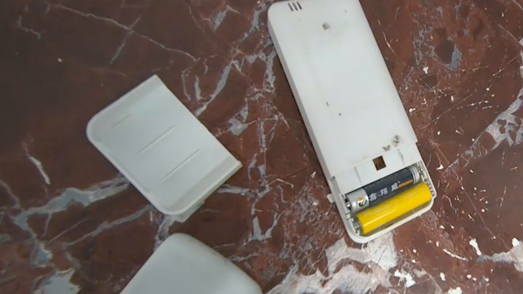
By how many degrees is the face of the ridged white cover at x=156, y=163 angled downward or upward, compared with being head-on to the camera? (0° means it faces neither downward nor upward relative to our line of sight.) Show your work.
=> Normal (right, down, forward): x=0.17, y=-0.33, z=-0.93
Result: 17° upward
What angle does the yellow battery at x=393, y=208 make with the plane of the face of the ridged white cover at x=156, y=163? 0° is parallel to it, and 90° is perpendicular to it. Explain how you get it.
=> Ends: right x=430, y=190; left x=356, y=226
Axis, left to right (right, down, forward): x=0.94, y=-0.33, z=0.06
Other normal: x=0.17, y=-0.33, z=-0.93
Result: 12°
